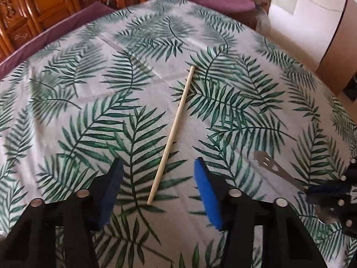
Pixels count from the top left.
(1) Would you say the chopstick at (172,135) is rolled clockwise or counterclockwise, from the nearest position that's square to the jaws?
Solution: CW
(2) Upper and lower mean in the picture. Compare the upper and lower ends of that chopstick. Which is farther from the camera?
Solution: Upper
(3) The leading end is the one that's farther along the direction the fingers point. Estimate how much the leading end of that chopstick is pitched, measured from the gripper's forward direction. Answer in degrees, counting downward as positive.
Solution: -44
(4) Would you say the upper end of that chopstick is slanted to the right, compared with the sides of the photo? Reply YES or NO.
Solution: YES
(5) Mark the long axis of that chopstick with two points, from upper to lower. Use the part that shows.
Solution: (193,65) and (148,204)
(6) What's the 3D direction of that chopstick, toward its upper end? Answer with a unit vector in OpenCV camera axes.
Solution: [0.25, -0.86, 0.45]
